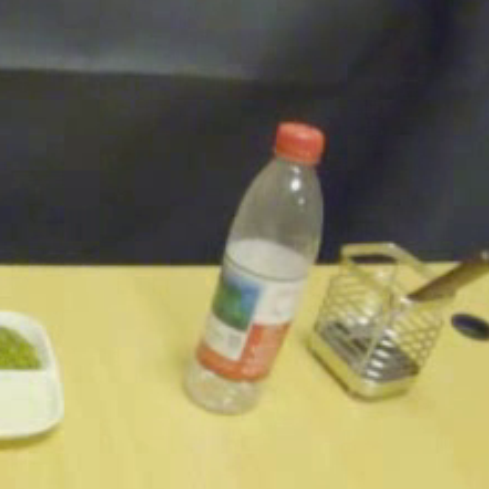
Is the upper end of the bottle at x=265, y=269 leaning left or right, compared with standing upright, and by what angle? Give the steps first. Ends: upper x=299, y=124; lower x=215, y=411
Axis, lower to upper (right, down, forward): [0.23, -0.93, -0.27]
Up: [0.23, -0.90, -0.37]
Result: 1° left
